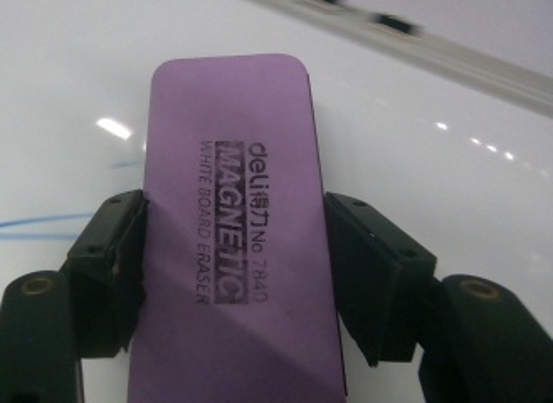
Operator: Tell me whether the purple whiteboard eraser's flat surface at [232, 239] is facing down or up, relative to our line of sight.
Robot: up
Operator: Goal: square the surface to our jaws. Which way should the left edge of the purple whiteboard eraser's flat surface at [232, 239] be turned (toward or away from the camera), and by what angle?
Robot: turn it 6° toward the camera
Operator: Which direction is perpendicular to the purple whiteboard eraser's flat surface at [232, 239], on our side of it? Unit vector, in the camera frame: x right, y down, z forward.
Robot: (0.11, -0.29, -0.95)
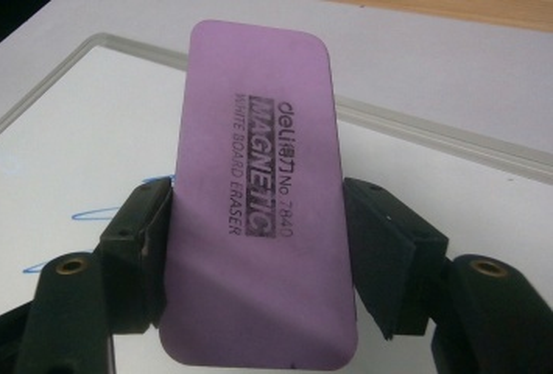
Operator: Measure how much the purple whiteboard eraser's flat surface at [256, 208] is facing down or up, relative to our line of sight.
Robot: 16° up
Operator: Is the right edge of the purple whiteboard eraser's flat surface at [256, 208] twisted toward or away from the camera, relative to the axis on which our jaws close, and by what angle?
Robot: 3° away
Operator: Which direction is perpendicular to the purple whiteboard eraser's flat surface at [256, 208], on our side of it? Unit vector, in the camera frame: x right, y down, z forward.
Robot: (0.21, -0.32, -0.92)
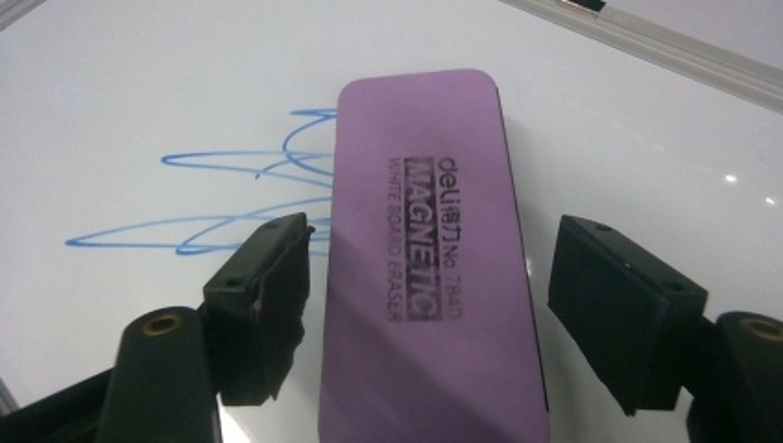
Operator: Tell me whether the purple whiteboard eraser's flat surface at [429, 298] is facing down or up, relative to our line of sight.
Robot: up
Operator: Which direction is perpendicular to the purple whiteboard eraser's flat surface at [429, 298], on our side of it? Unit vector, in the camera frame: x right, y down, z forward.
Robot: (-0.13, -0.40, -0.91)
